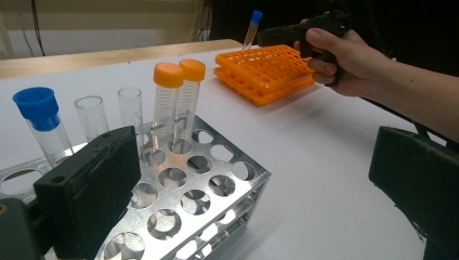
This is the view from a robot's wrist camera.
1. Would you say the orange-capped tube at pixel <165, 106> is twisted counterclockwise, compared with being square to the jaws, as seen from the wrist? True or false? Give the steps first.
Ends: lower <161, 148>; upper <169, 63>
Axis, upper to lower (right, down, forward): (-0.23, 0.79, 0.57)
Fingers: (0.00, -0.30, 0.95)
Result: false
